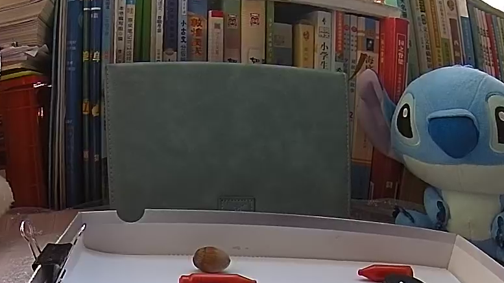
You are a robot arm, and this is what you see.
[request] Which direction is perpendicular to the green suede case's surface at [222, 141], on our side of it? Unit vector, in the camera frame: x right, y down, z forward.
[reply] (0.23, -0.11, -0.97)
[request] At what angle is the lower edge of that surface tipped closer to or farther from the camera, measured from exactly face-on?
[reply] closer to the camera by 7°
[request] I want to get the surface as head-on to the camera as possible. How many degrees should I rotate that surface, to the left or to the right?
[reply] turn it to the left by 10°
